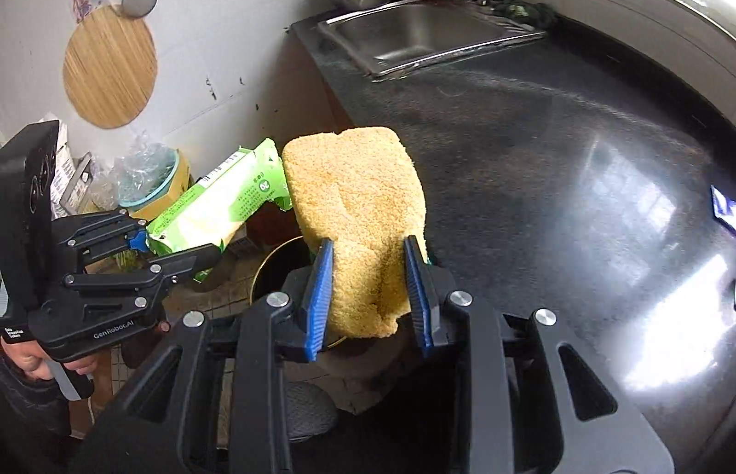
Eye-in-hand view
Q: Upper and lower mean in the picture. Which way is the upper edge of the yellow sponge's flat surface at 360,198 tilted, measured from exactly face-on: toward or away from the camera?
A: away from the camera
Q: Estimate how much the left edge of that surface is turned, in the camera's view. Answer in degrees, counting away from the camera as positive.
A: -2
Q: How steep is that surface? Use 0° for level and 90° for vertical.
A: 20°
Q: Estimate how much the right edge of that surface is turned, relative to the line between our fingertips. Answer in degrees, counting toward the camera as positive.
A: -3
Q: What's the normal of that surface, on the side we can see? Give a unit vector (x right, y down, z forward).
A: [0.06, -0.31, -0.95]
